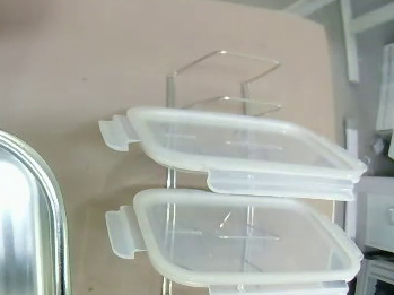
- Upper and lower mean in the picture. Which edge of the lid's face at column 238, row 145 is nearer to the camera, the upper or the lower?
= Lower.
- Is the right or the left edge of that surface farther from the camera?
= Right.
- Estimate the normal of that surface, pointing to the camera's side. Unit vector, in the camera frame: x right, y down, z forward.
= [0.17, -0.94, -0.29]
